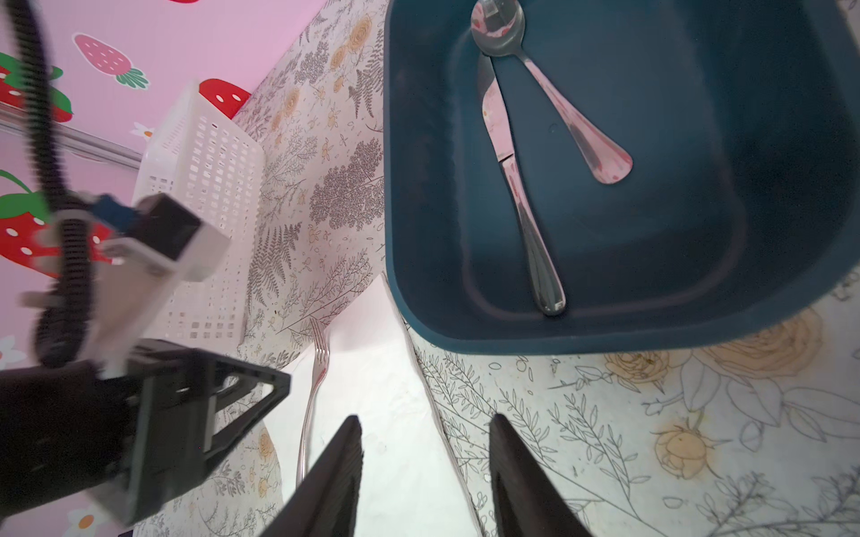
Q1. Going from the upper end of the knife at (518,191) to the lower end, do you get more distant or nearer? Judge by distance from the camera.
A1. Nearer.

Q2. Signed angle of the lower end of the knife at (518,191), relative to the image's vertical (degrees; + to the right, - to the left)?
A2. 17

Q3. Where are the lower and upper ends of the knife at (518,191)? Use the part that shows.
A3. (554,315) and (477,55)

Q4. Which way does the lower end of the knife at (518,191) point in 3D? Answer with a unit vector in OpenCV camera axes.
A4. x=0.16, y=0.93, z=-0.33

